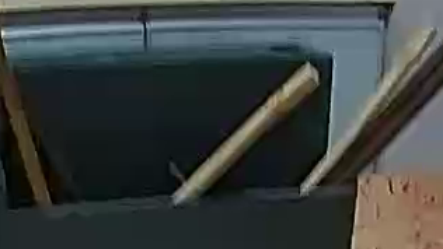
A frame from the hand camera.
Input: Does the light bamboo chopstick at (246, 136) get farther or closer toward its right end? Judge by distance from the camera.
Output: closer
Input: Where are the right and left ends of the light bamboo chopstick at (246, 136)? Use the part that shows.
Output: (317, 68) and (175, 204)
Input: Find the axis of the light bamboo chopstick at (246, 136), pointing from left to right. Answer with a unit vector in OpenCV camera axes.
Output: [0.68, -0.68, -0.27]
